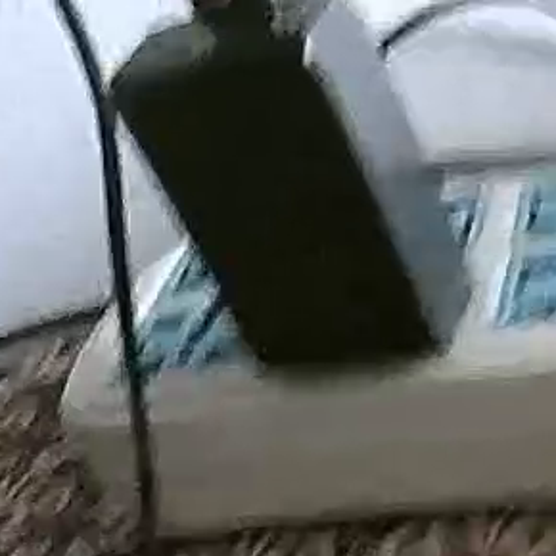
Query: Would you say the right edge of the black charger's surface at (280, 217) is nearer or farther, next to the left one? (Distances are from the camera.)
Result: Nearer
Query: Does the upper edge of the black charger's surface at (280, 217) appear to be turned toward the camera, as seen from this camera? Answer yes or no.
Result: Yes
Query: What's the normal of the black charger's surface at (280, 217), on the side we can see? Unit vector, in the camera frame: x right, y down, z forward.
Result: (-0.21, 0.48, -0.85)
